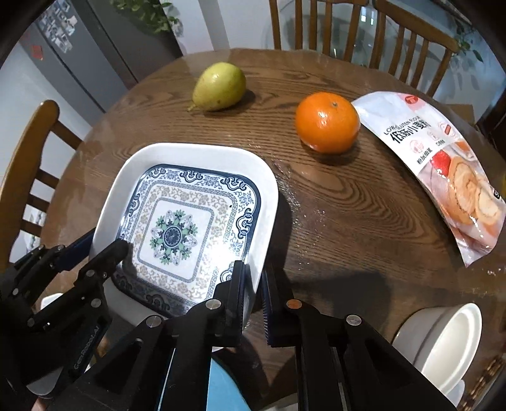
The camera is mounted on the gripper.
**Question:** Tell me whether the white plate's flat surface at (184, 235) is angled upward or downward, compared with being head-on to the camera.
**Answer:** up

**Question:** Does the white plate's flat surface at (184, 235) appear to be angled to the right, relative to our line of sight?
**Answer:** no

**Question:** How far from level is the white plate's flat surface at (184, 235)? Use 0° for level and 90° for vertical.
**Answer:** 1°

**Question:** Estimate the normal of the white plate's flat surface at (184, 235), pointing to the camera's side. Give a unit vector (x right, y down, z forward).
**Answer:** x=-0.10, y=-0.34, z=-0.94

